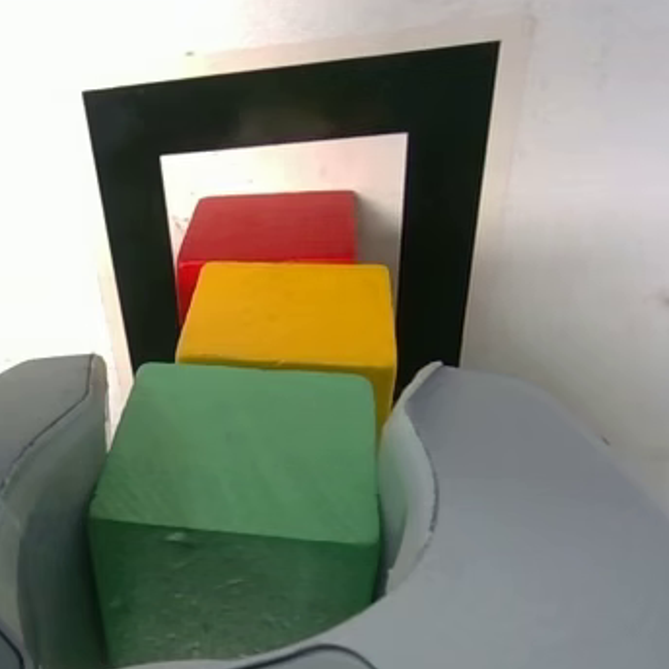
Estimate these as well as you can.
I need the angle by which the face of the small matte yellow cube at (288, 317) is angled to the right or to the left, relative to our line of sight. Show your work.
Normal (right, down, forward): x=0.07, y=-0.82, z=-0.56
Result: To the right by 3 degrees

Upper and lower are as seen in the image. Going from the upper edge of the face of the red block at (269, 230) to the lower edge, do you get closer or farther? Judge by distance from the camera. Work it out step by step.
Normal (right, down, forward): x=0.02, y=-0.85, z=-0.53
Result: Closer

